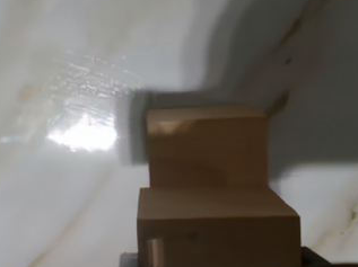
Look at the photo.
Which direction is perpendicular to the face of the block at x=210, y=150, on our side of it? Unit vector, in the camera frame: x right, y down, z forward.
(0.05, 0.13, -0.99)
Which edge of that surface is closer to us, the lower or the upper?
upper
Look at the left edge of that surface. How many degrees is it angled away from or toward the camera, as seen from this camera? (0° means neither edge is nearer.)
6° toward
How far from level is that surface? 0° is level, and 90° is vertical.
2°
